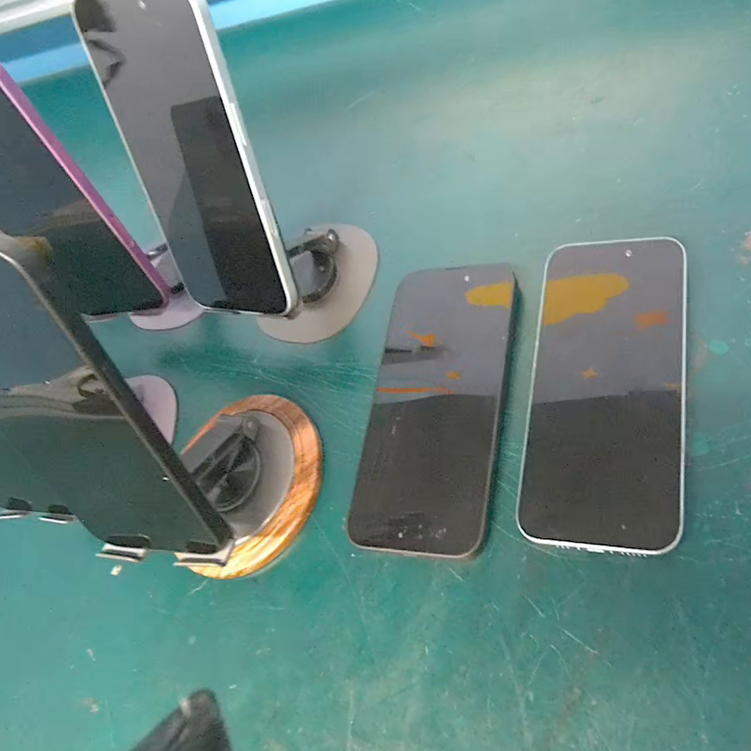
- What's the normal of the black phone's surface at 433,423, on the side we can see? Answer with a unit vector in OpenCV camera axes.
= [-0.41, -0.46, -0.79]
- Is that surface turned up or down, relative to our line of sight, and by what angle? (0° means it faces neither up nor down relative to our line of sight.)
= up by 25°
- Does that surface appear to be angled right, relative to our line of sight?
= no
